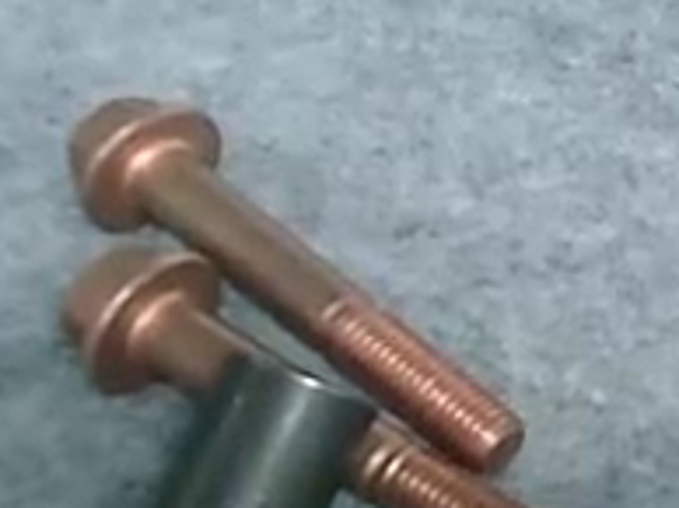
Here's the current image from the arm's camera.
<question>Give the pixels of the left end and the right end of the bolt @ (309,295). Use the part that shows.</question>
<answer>(87,116) and (511,455)</answer>
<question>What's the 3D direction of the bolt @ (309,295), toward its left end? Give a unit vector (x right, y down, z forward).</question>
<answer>[-0.64, -0.56, 0.52]</answer>
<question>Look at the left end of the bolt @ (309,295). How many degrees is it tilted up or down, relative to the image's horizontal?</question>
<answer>up by 39 degrees</answer>
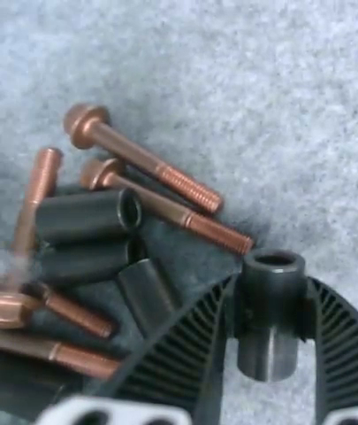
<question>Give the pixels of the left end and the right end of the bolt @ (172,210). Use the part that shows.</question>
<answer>(86,162) and (249,251)</answer>
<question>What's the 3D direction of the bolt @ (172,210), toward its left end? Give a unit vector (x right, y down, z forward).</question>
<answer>[-0.82, -0.47, 0.31]</answer>
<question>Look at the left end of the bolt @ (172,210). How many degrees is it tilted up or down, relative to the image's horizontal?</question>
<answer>up by 29 degrees</answer>
